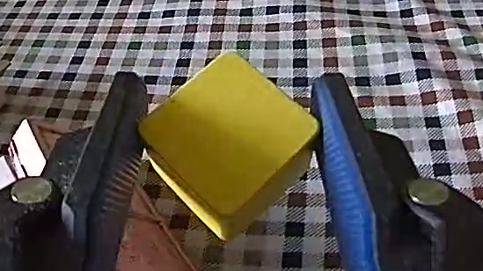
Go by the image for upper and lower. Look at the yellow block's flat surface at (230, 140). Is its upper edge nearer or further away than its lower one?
further away
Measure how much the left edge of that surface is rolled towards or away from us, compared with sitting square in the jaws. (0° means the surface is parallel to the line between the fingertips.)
3° away
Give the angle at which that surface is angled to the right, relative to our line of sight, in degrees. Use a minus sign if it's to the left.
-2
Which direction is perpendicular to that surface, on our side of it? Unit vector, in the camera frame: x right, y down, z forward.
x=-0.01, y=-0.32, z=-0.95
